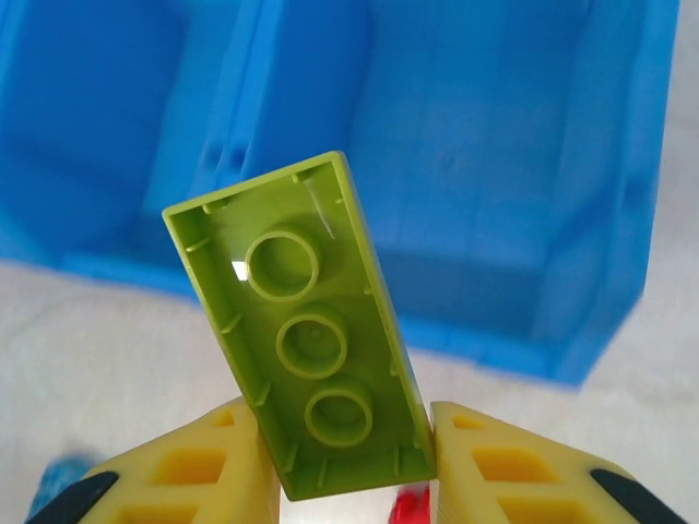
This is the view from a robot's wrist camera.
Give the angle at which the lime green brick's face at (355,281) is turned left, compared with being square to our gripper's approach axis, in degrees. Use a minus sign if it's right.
6
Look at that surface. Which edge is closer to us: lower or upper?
Upper.
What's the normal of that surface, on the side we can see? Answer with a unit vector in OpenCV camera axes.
x=-0.09, y=0.23, z=-0.97
